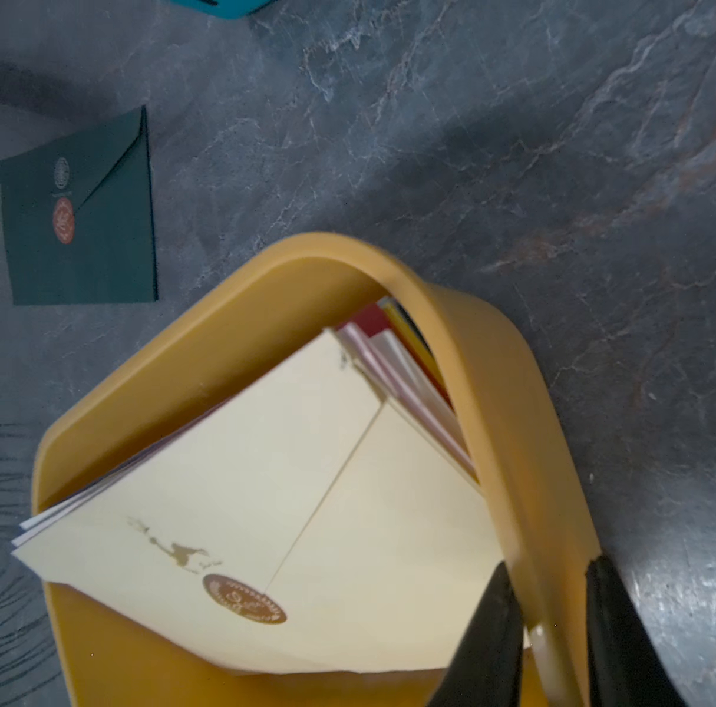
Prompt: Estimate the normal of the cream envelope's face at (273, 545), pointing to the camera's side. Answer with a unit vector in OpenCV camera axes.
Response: x=-0.53, y=0.48, z=-0.70

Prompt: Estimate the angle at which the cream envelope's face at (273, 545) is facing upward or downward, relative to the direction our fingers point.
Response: down by 3°

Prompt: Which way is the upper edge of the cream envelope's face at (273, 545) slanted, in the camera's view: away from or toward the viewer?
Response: toward

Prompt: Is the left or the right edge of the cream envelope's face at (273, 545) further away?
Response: left

